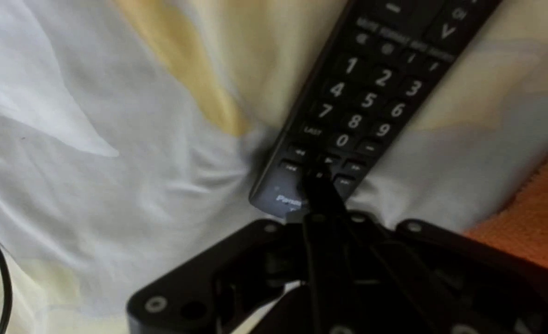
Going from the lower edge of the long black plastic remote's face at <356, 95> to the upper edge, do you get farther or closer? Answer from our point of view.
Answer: Closer.
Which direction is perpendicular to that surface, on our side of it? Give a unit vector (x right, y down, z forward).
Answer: x=0.01, y=0.55, z=-0.84
